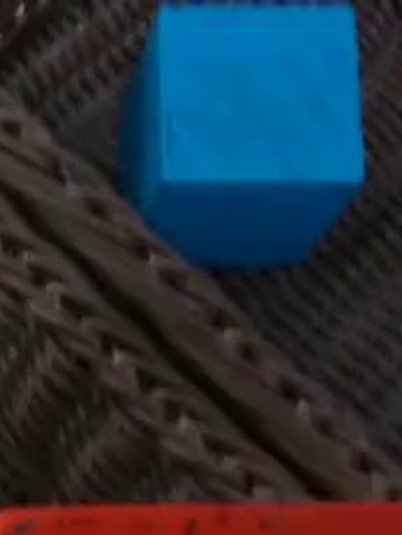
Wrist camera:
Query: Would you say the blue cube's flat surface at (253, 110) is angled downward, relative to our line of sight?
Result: no
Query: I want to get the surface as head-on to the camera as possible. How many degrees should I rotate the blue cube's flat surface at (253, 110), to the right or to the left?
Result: turn it 19 degrees left
